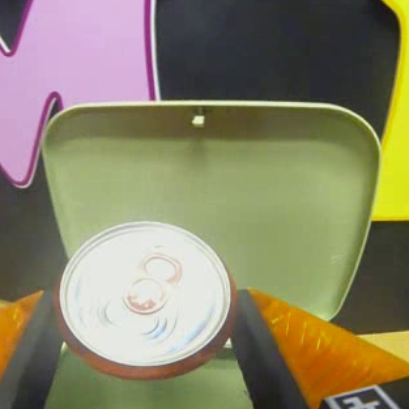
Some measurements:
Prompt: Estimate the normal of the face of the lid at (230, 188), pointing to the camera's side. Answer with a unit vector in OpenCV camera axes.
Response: x=-0.16, y=0.55, z=-0.82

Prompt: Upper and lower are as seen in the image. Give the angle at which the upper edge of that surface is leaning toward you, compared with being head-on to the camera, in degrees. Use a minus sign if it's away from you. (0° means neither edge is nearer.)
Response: 31

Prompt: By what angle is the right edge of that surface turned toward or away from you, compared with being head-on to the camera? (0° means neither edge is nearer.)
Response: 7 deg toward

